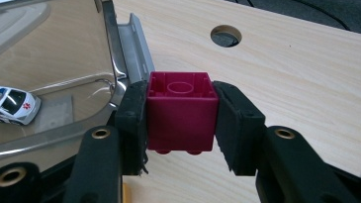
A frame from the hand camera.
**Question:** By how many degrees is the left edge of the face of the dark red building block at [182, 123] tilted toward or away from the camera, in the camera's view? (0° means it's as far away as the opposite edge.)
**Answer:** toward by 2°

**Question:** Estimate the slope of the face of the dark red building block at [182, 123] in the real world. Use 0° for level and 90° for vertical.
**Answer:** 52°

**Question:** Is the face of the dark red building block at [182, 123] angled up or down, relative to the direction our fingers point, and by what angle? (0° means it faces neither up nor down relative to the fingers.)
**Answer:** down by 3°

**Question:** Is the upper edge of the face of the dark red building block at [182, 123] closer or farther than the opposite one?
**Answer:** closer

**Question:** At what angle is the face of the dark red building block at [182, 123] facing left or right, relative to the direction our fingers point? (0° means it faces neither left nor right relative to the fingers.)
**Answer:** left by 3°

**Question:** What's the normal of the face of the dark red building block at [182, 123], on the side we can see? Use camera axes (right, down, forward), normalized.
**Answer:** x=0.03, y=0.43, z=-0.90

